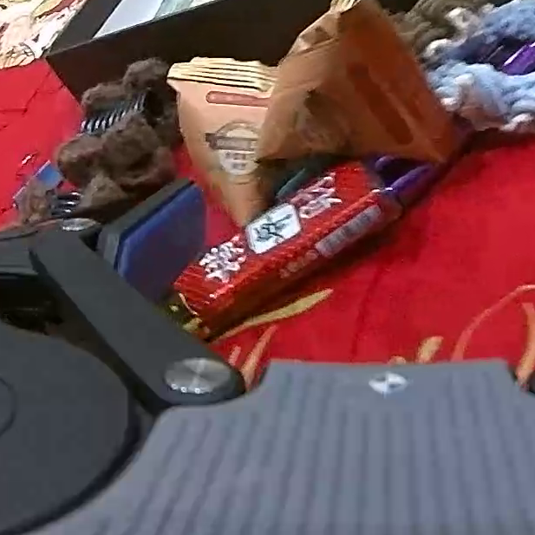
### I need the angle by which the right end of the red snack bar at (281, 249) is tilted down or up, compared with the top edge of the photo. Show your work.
Ends: right (381, 178); left (179, 317)
Result: 35° up

